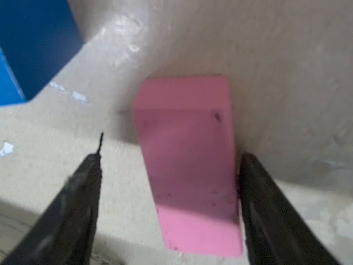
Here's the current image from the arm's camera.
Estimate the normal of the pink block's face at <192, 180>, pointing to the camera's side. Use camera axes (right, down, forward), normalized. [-0.19, 0.68, -0.71]
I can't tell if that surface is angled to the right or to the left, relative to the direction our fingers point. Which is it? left
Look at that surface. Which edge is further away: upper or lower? lower
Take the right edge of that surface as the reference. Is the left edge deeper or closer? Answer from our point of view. deeper
